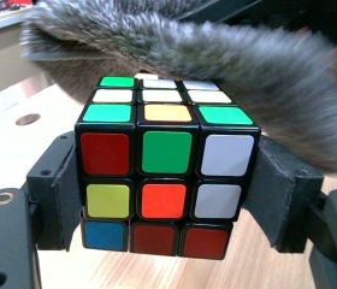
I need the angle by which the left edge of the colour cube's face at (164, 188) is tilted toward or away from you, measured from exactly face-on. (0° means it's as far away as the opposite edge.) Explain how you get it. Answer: Normal (right, down, forward): [0.06, 0.41, -0.91]
Result: Toward by 2 degrees.
